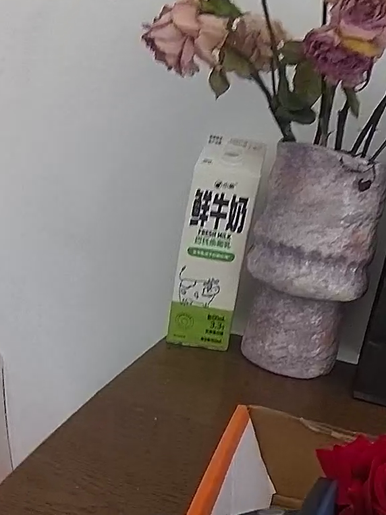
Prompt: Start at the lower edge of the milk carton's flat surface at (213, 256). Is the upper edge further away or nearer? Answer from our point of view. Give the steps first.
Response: Normal (right, down, forward): [-0.13, 0.18, -0.98]
Result: nearer

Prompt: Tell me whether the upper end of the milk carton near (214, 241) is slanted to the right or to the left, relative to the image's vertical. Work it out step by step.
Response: Ends: upper (236, 138); lower (197, 346)
Result: to the right

